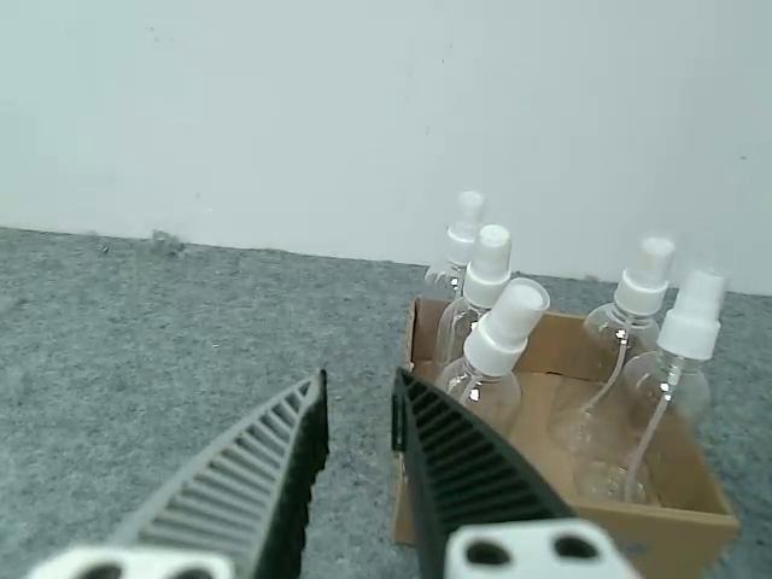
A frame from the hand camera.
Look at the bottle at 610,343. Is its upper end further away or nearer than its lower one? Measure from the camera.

nearer

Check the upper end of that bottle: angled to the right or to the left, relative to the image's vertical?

right

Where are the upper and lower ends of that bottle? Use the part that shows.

669,239 and 554,442

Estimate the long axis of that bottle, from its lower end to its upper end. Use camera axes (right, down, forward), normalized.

x=0.09, y=-0.73, z=-0.68

